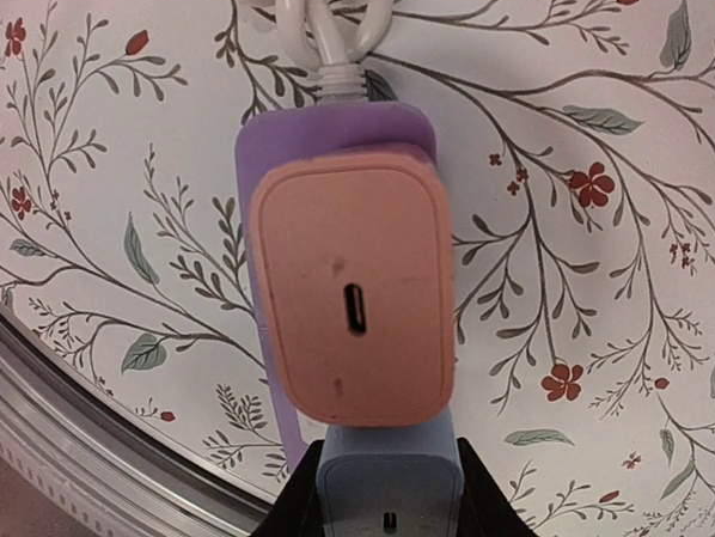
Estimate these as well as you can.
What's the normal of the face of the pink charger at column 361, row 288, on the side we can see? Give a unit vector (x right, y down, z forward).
x=-0.11, y=0.26, z=-0.96
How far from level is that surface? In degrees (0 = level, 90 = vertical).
3 degrees.
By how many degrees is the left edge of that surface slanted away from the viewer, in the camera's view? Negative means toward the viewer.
6
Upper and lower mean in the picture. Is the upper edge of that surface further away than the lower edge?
Nope.
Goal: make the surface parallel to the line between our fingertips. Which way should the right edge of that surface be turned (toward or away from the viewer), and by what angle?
Turn it 3 degrees away from the viewer.
